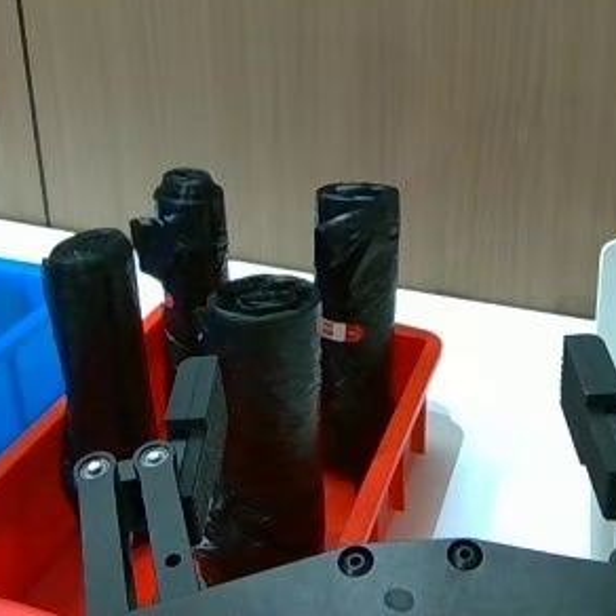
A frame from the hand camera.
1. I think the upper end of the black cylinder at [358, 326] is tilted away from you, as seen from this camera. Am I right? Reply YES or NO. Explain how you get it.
Ends: upper [360, 184]; lower [355, 479]
Axis, lower to upper (right, down, forward): (0.00, -0.90, -0.43)
Result: NO
